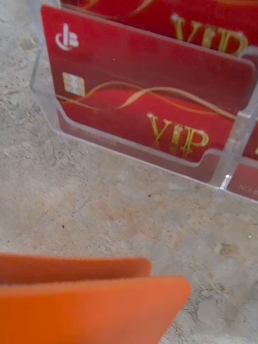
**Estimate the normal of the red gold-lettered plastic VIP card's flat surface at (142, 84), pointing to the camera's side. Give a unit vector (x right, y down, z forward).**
(-0.37, 0.65, -0.66)

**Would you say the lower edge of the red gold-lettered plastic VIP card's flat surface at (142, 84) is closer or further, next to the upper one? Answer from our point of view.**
further

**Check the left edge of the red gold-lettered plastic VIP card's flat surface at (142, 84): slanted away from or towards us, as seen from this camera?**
away from us

